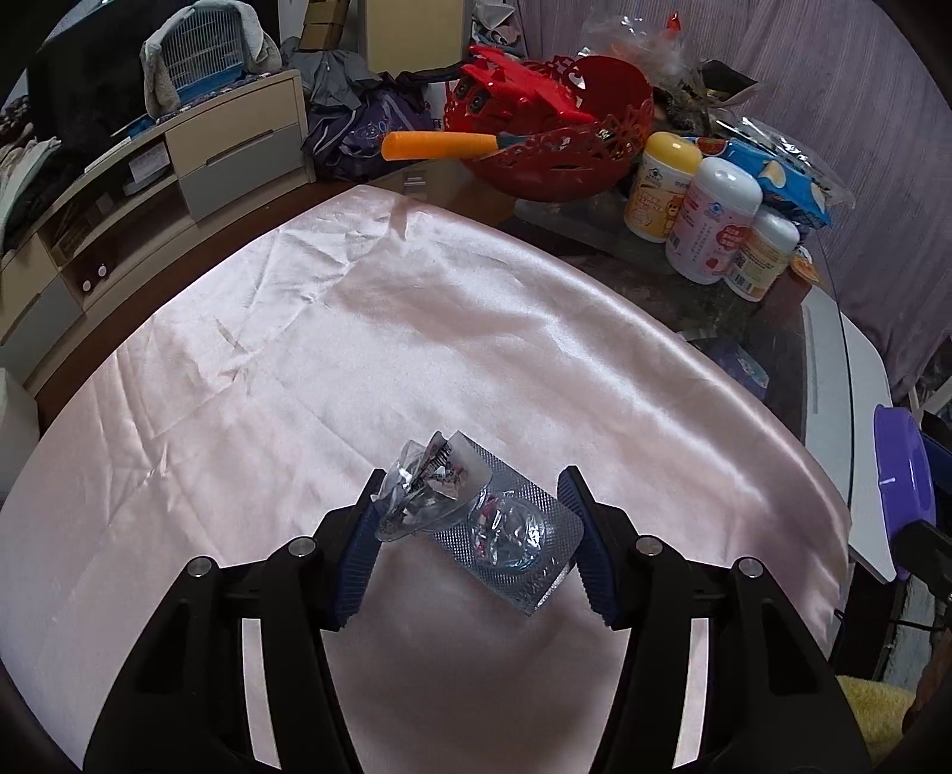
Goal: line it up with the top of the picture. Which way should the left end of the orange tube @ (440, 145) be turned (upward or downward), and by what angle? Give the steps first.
Ends: left (382, 146); right (497, 147)
Result: Turn it 1 degree downward.
